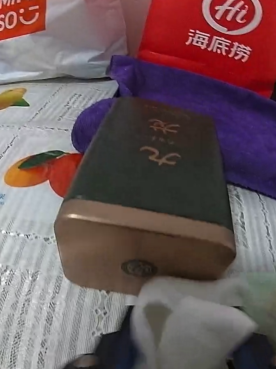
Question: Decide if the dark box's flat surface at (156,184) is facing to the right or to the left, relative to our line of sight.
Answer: to the right

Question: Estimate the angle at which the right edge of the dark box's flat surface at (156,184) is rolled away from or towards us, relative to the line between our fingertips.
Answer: 15° away from us

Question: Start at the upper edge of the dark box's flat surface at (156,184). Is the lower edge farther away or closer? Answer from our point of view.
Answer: closer

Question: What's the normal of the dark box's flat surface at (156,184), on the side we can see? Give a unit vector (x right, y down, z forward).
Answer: [0.14, -0.72, -0.68]

